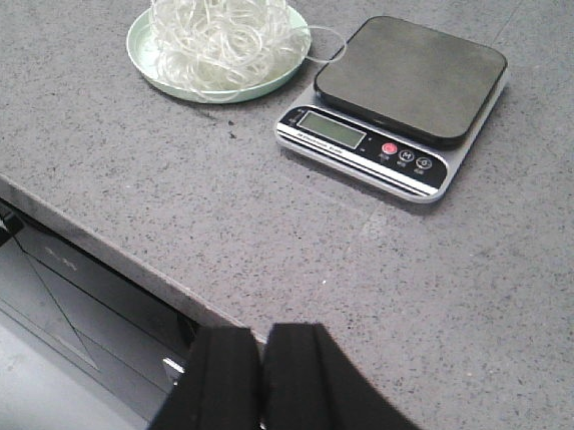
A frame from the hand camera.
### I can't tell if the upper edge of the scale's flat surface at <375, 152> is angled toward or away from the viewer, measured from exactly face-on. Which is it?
Away

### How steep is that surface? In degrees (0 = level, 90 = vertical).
7°

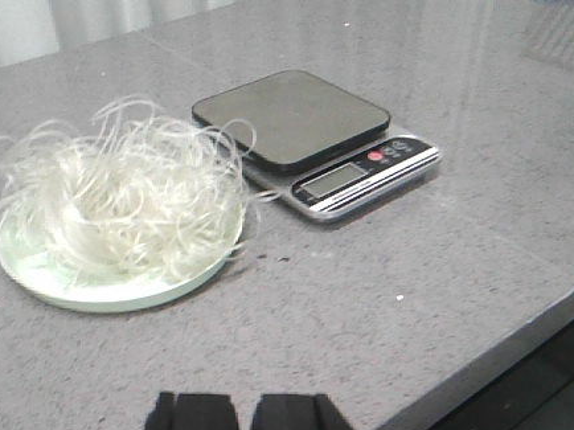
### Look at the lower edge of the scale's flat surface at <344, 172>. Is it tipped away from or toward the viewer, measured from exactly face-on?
Toward

